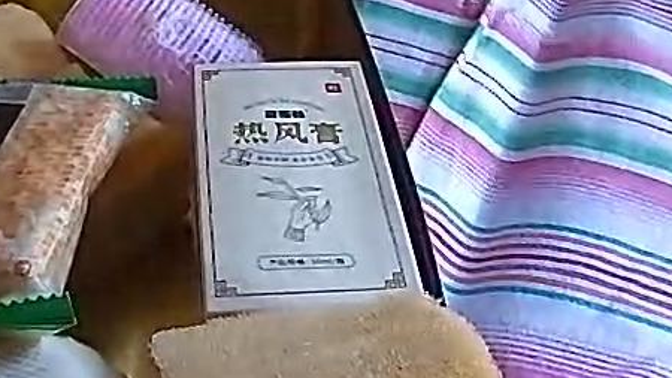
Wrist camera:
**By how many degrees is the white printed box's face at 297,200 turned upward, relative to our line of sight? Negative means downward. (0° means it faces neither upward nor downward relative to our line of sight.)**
46

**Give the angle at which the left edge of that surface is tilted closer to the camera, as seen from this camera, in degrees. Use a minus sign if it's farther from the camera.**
5

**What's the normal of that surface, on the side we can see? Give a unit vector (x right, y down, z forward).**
(0.09, -0.72, -0.68)

